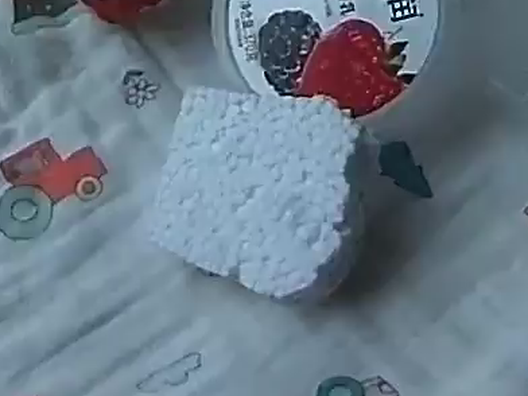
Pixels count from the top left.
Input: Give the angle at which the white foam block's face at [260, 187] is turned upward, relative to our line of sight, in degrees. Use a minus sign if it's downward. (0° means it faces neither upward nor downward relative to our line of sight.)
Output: 6
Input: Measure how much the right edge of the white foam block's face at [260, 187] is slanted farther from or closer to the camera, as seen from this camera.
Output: closer by 23 degrees
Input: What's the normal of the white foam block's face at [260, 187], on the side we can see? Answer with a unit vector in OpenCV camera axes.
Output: [-0.39, -0.09, -0.92]
